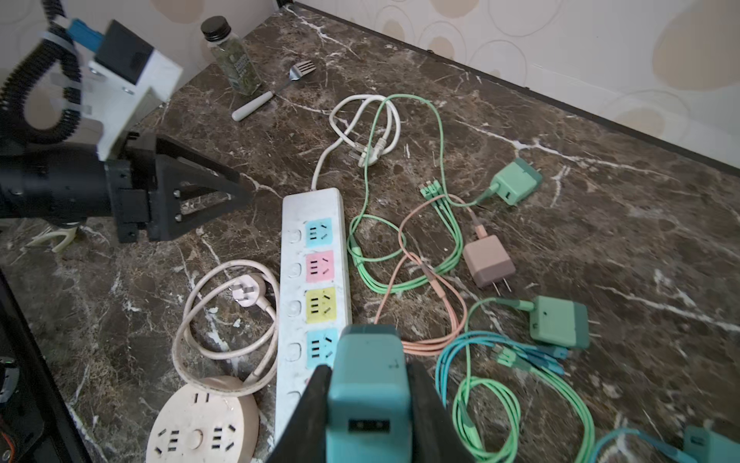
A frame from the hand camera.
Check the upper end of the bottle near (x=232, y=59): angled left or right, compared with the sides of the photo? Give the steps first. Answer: Ends: upper (x=209, y=17); lower (x=252, y=94)
Result: Left.
